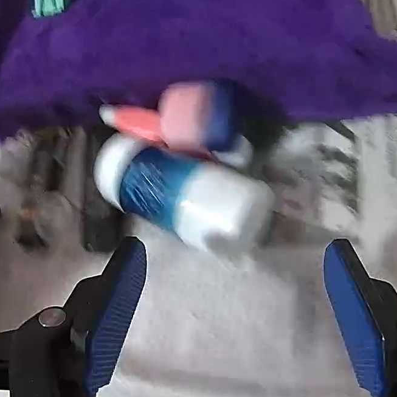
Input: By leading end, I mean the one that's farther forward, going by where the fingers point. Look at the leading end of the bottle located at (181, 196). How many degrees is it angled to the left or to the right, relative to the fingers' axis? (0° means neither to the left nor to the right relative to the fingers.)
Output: To the left by 66 deg
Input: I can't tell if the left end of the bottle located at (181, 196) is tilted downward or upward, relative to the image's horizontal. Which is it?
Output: Upward
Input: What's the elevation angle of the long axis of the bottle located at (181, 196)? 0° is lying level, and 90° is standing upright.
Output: 3 deg
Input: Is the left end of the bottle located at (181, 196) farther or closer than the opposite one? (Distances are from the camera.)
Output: Farther
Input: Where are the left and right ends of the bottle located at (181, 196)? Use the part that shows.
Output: (96, 161) and (268, 227)
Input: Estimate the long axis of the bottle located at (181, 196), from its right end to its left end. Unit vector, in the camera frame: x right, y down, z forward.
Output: [-0.86, -0.32, 0.39]
